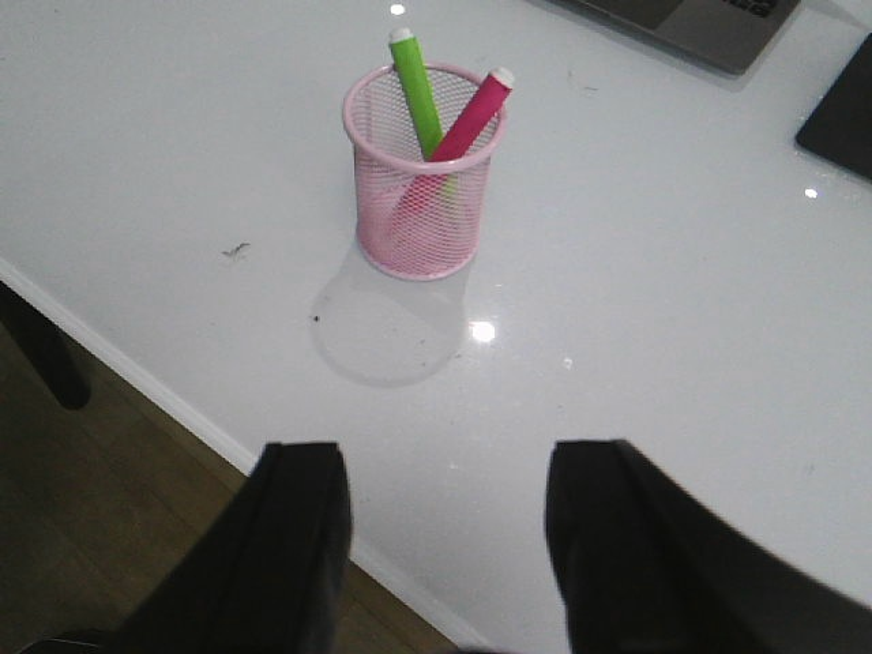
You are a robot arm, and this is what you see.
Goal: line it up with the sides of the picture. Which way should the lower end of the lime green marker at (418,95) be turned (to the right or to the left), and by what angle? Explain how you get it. Ends: lower (437,157); upper (398,28)
Result: turn it left by 17°
